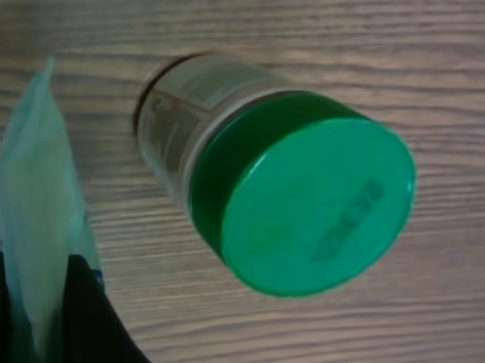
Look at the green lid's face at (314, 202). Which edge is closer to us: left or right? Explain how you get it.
Normal (right, down, forward): (0.48, 0.45, -0.75)
Result: left

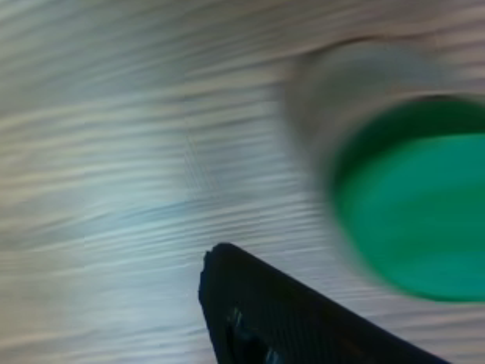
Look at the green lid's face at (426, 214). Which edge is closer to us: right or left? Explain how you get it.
Normal (right, down, forward): (0.13, 0.55, -0.83)
Result: left

